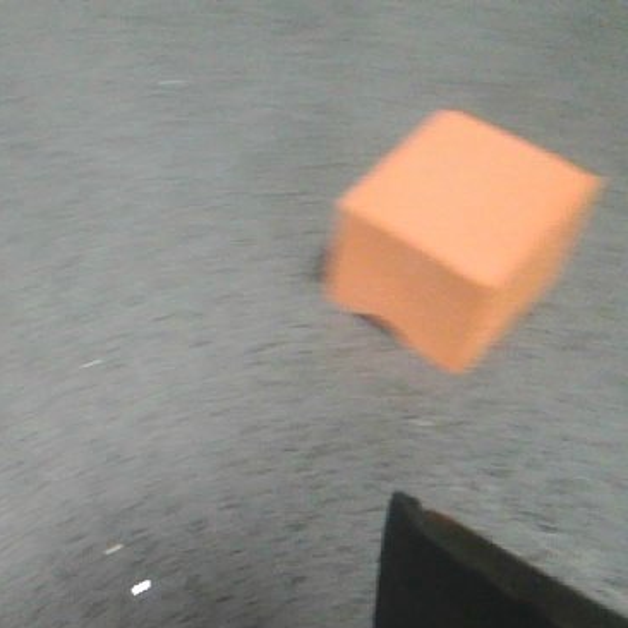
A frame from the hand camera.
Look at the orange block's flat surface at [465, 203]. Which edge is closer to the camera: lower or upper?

Lower

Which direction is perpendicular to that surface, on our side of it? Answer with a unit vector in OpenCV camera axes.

x=0.02, y=-0.58, z=-0.82

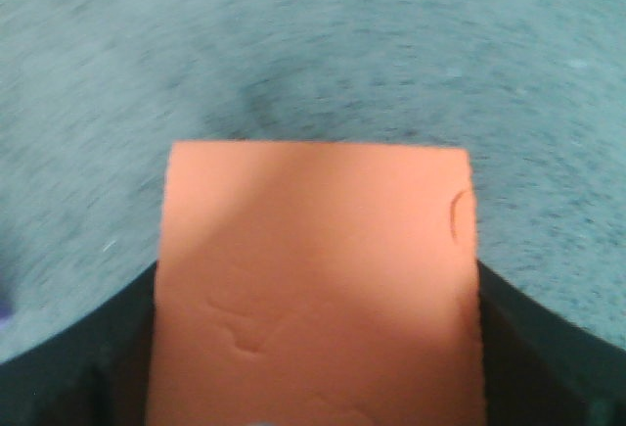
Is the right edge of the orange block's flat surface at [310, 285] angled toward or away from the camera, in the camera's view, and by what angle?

0 deg

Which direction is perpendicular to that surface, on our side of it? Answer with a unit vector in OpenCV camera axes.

x=0.01, y=-0.11, z=-0.99

